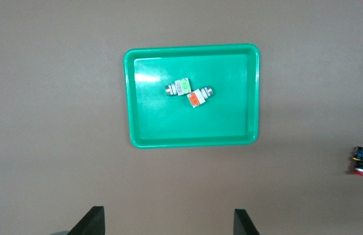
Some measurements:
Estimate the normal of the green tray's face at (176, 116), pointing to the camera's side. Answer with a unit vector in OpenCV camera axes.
[0.00, 0.12, -0.99]
